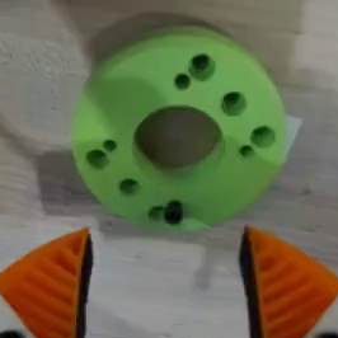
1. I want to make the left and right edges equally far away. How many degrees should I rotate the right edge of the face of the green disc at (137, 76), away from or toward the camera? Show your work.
Normal (right, down, forward): (0.00, 0.50, -0.87)
Result: Turn it 4 degrees away from the camera.
